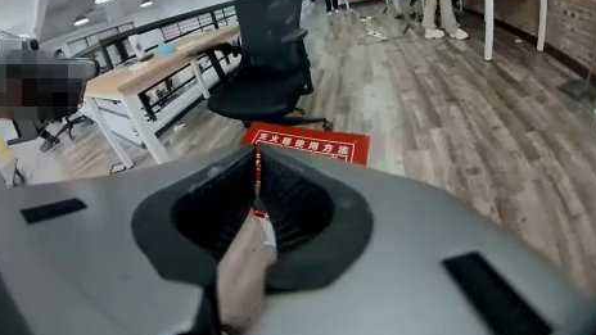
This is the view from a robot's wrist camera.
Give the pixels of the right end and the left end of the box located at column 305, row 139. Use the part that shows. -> column 369, row 149 and column 244, row 127
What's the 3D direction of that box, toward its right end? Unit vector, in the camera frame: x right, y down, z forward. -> [0.91, 0.23, -0.34]
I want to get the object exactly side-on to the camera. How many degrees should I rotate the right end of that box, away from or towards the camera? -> turn it 22° away from the camera
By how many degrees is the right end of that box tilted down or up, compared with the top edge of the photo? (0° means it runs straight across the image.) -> 10° down
